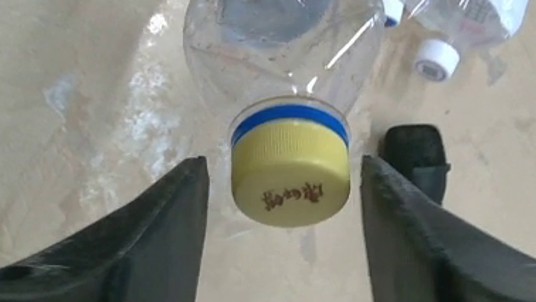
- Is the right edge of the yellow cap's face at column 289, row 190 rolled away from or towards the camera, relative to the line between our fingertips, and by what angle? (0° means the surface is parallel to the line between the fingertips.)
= Away by 4°.
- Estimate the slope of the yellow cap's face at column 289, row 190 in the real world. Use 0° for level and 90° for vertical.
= 52°.
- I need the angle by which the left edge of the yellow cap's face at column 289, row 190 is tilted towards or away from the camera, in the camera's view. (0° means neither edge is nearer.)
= Towards by 6°.
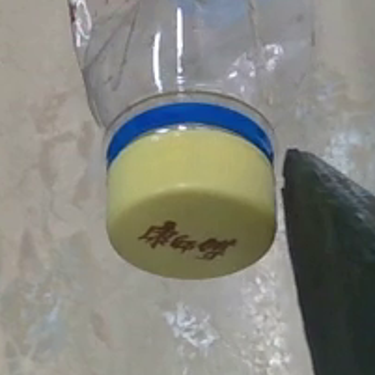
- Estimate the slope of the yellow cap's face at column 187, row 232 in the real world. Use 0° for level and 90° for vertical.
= 55°.
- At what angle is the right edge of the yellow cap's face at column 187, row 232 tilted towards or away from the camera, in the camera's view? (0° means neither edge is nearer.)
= Towards by 1°.
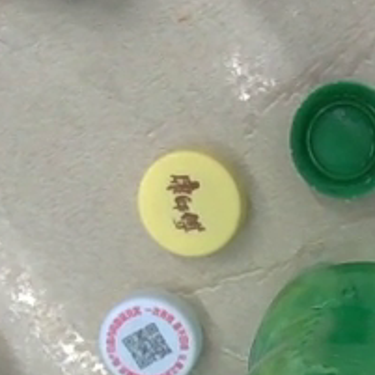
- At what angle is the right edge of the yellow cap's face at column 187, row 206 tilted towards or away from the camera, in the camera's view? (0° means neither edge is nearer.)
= Towards by 8°.
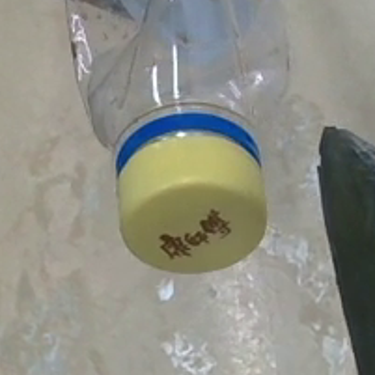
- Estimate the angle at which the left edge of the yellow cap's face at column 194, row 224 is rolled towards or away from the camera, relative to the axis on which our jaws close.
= 0°.
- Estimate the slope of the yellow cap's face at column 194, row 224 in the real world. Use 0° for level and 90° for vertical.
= 55°.
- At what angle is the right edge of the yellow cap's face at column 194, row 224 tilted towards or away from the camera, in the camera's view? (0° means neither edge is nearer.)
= Away by 3°.
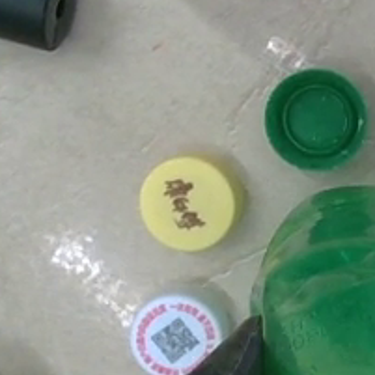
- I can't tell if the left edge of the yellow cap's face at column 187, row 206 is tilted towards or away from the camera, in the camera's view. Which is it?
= Away.
